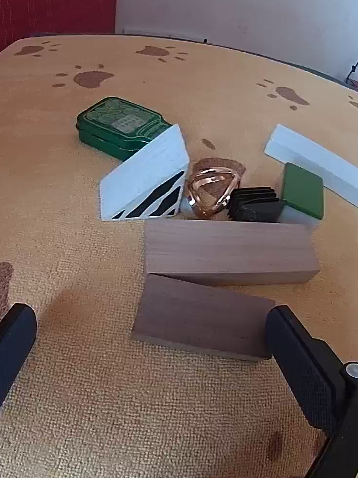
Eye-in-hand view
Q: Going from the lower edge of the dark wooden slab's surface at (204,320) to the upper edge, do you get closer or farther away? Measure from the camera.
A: farther away
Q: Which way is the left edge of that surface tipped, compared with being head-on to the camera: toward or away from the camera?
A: toward
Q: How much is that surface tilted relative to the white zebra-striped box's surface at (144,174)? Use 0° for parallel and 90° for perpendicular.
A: 47 degrees
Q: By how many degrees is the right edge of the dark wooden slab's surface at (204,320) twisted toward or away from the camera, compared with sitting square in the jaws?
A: away by 4 degrees
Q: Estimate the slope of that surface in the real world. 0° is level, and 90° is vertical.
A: 4 degrees
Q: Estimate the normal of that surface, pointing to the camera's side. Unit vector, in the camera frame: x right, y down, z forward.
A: x=0.17, y=-0.52, z=-0.84
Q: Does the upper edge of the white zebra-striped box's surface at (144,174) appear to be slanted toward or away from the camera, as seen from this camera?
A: away
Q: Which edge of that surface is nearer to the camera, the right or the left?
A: right
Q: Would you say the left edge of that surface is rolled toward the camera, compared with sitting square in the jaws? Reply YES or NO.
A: NO
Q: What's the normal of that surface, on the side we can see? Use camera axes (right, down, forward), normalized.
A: x=-0.58, y=-0.28, z=-0.76
